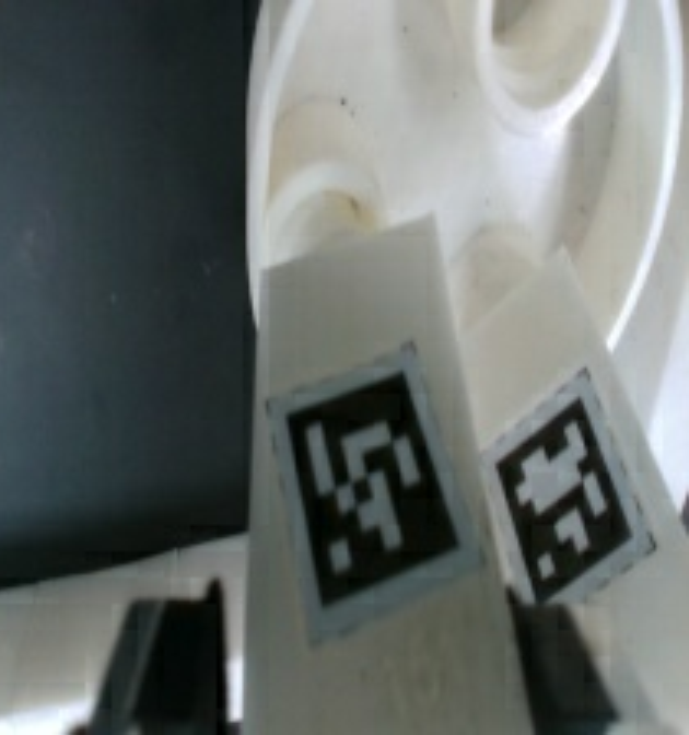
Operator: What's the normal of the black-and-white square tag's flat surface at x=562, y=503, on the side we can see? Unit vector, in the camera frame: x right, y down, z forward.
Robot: x=-0.44, y=-0.45, z=-0.78
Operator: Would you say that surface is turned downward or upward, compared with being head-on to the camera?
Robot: up
